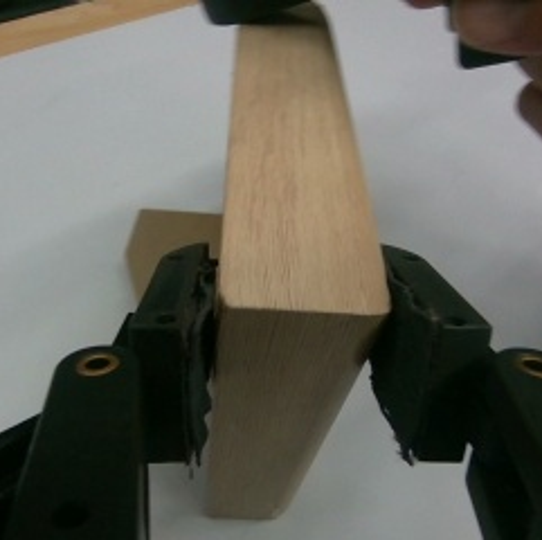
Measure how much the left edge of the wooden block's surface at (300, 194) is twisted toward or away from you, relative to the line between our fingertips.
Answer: Toward by 4 degrees.
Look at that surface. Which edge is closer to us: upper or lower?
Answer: Lower.
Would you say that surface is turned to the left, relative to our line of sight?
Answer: No.
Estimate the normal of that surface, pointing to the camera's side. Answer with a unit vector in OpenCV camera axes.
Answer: x=0.11, y=-0.64, z=-0.76
